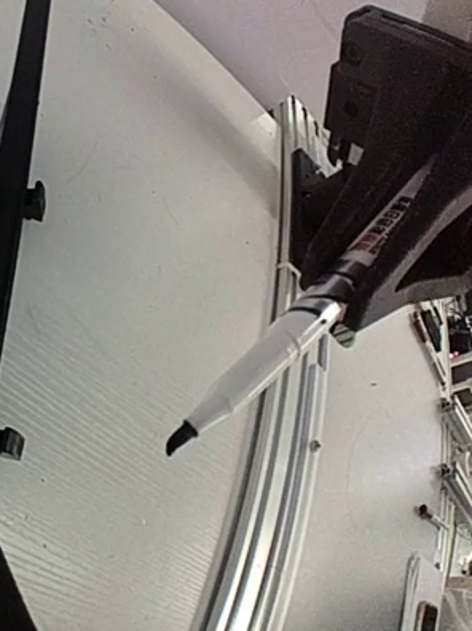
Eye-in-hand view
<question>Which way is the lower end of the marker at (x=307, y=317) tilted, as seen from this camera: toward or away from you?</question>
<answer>toward me</answer>
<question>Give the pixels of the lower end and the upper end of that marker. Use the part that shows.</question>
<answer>(x=167, y=454) and (x=430, y=161)</answer>
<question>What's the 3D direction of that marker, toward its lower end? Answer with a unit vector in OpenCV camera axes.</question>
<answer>x=-0.67, y=0.62, z=-0.40</answer>
